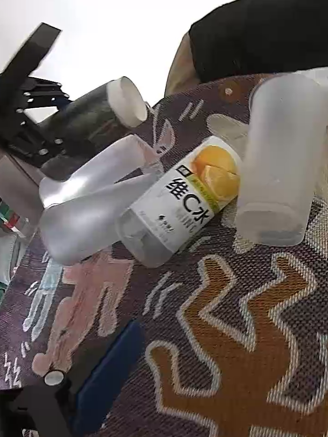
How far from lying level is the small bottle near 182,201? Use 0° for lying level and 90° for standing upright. 3°.
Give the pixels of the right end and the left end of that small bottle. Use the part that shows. 235,152 and 130,253
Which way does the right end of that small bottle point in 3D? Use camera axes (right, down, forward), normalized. (0.72, -0.70, -0.04)
